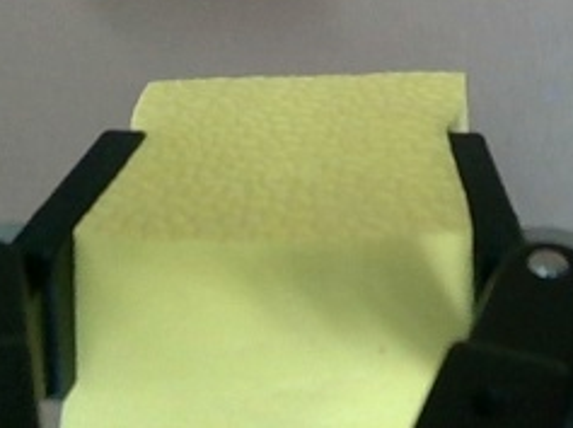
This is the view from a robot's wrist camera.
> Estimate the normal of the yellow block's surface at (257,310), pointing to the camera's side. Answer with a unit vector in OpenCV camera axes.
(-0.08, 0.53, -0.84)
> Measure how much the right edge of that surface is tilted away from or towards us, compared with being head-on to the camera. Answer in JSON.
{"direction": "towards", "degrees": 7}
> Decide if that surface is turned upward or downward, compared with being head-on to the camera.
Down.
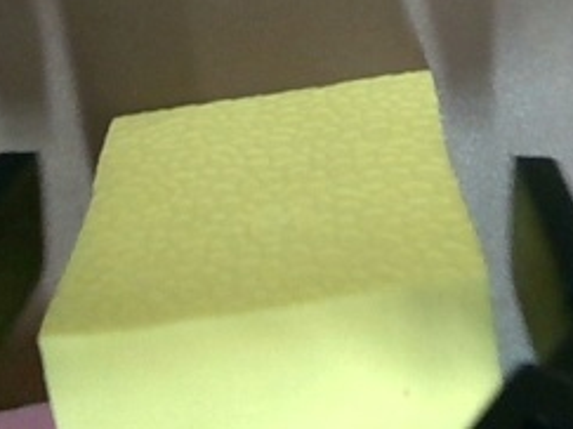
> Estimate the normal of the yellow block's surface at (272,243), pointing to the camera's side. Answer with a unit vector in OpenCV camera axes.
(-0.14, -0.83, -0.54)
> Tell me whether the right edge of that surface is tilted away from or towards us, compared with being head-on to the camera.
Towards.
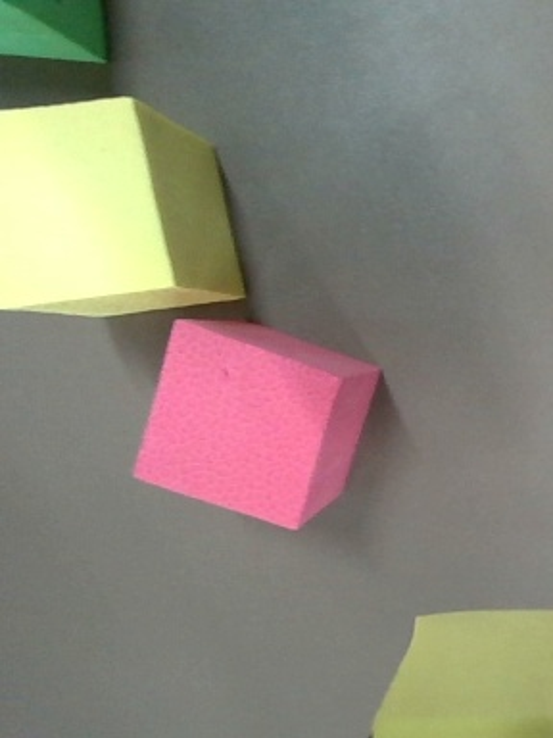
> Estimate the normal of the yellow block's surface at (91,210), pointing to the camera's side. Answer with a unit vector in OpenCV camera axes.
(-0.32, 0.04, -0.95)
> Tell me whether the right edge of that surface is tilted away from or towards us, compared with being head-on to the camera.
Towards.
